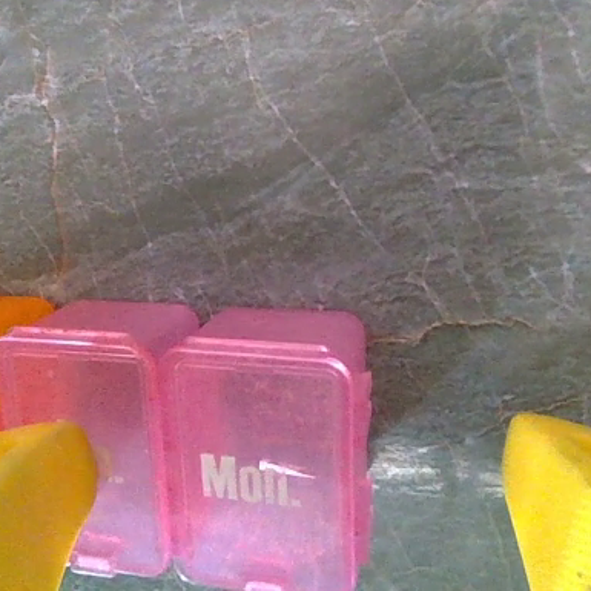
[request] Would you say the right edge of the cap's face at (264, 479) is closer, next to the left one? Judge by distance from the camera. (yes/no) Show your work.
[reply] Normal (right, down, forward): [-0.20, 0.36, -0.91]
Result: Yes
